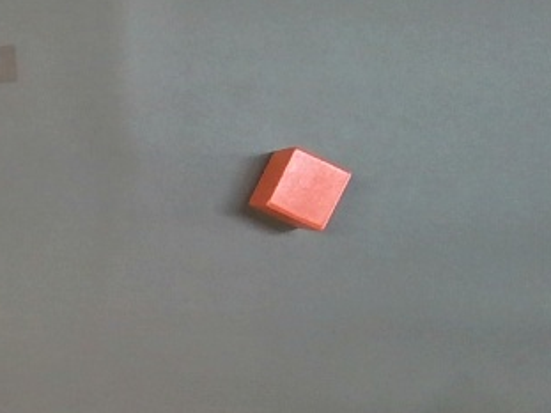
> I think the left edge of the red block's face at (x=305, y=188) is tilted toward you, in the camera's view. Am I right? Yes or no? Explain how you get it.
Normal (right, down, forward): (0.35, -0.03, -0.94)
Result: yes
